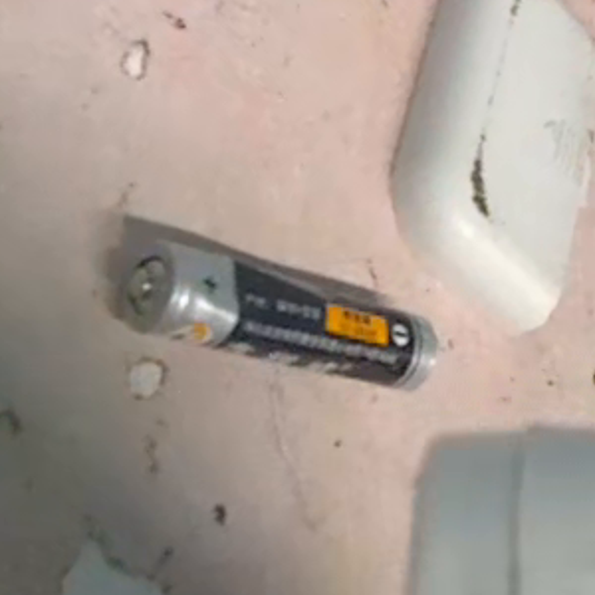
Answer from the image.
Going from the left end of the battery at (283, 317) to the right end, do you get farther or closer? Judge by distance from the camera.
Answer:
farther
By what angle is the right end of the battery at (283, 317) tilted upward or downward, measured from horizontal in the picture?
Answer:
downward by 16°
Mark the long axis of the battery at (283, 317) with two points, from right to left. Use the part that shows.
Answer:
(435, 361) and (124, 273)
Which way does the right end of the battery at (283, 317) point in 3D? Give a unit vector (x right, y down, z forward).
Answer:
[0.78, 0.23, 0.59]
